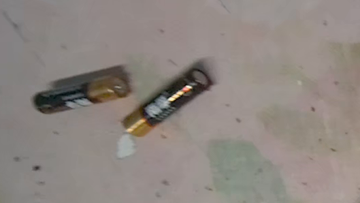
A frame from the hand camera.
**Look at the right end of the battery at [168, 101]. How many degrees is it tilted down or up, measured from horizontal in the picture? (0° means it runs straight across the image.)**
Up by 37°.

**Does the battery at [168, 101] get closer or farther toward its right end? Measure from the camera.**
Closer.

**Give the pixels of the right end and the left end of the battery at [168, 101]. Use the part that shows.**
[206, 72] and [127, 132]

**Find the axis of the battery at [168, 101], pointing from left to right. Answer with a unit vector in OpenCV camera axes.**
[0.63, -0.56, -0.54]

